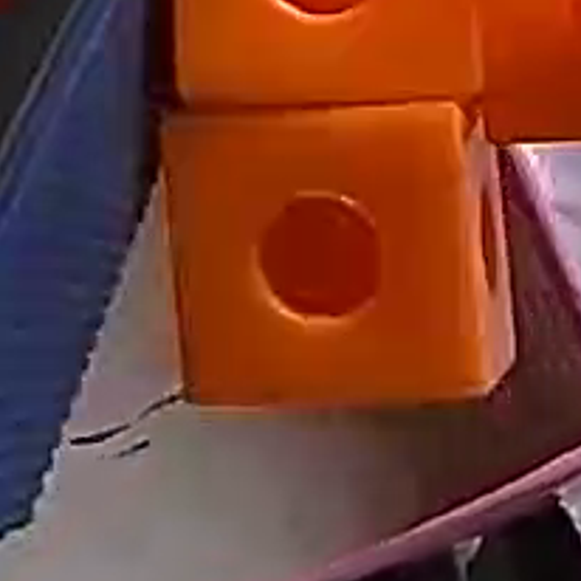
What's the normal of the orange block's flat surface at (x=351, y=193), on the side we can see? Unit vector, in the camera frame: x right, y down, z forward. [-0.14, 0.19, -0.97]
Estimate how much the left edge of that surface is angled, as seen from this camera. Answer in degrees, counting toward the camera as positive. -6
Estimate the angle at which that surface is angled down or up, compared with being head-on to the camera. 8 degrees down
